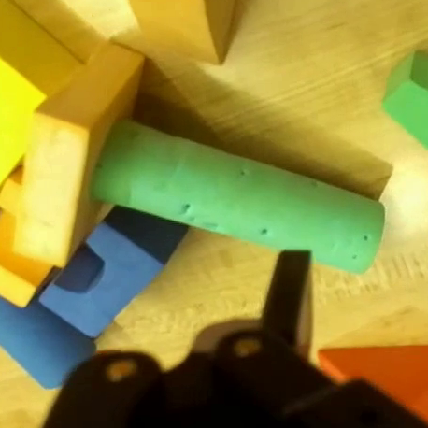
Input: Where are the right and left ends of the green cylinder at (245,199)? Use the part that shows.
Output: (381,239) and (99,156)
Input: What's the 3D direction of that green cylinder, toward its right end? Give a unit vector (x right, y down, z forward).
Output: (0.96, 0.28, -0.03)
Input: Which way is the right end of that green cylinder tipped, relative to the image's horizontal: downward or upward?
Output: Downward
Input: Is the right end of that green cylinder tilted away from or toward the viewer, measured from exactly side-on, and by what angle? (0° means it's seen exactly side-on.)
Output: 0°
